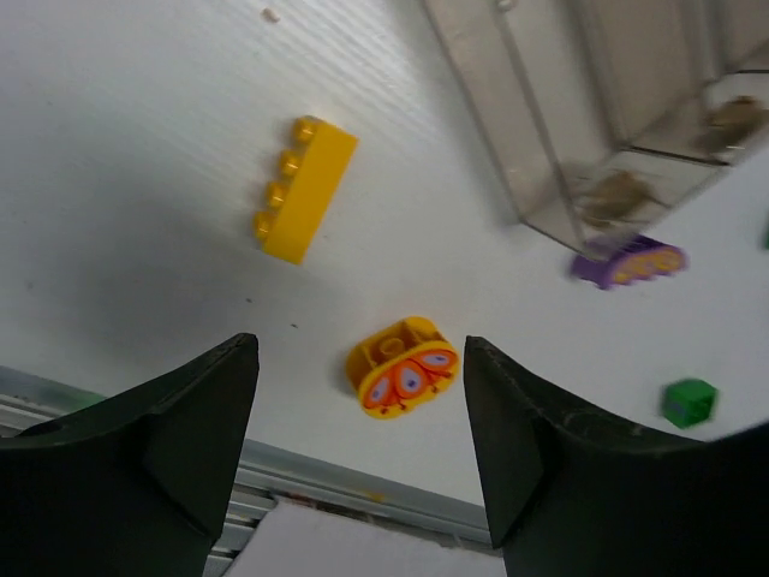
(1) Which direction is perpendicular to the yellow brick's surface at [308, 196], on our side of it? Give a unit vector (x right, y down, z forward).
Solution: x=0.28, y=0.38, z=-0.88
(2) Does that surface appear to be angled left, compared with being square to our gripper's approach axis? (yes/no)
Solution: no
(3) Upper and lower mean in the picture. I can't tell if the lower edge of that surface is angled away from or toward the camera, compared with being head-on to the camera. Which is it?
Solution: away
